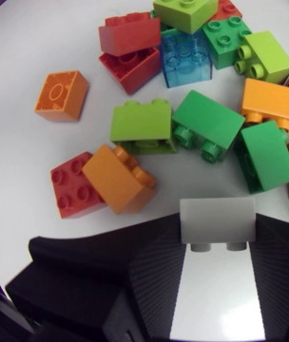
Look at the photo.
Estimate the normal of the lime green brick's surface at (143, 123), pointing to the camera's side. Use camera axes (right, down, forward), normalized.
[-0.29, -0.15, -0.95]

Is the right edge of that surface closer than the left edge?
yes

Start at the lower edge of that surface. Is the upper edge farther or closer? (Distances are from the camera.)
farther

